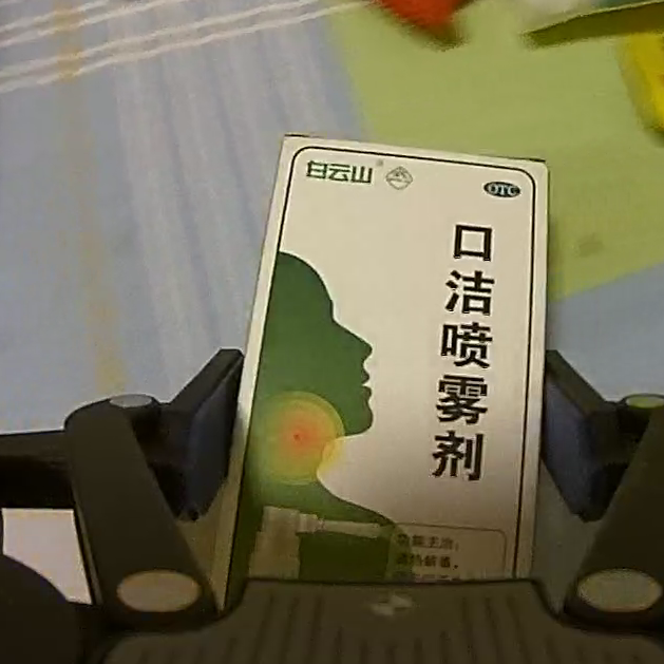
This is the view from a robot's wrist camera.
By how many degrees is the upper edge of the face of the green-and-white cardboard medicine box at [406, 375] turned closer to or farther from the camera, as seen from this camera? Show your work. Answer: Normal (right, down, forward): x=-0.04, y=-0.28, z=-0.96
Result: 13 degrees farther.
